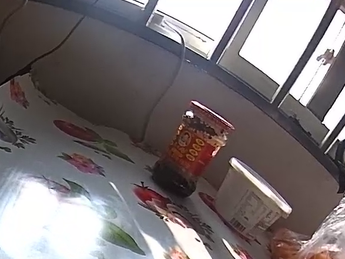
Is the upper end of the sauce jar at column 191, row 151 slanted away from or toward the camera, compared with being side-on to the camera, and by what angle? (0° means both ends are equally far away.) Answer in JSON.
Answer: {"direction": "toward", "degrees": 10}
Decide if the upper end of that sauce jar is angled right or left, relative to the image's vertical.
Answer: right
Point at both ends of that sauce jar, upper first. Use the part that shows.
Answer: column 214, row 111 and column 167, row 191
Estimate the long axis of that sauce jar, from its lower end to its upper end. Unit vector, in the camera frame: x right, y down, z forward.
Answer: [0.49, -0.86, -0.14]
